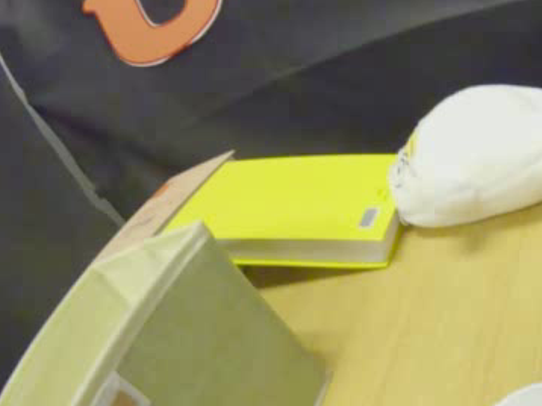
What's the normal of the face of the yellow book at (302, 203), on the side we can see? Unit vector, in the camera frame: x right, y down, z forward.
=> [-0.28, -0.79, -0.55]
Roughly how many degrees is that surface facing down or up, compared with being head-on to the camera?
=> up by 54°
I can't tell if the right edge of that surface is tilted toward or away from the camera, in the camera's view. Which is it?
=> toward the camera
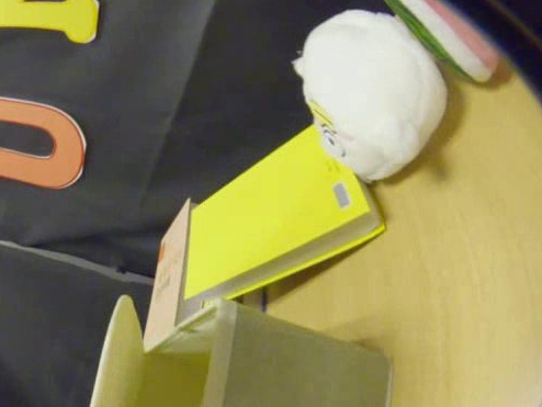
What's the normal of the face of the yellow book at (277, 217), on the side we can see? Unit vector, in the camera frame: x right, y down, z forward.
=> [-0.64, -0.48, -0.59]
